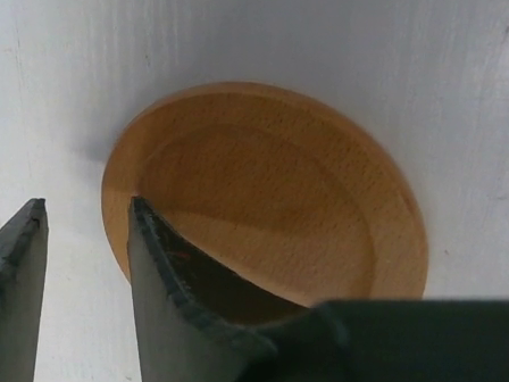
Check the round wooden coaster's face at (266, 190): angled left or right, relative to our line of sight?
left
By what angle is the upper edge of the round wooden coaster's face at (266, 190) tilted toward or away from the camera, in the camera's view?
25° toward
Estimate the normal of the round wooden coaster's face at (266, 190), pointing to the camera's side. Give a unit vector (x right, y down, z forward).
(-0.31, 0.40, -0.86)
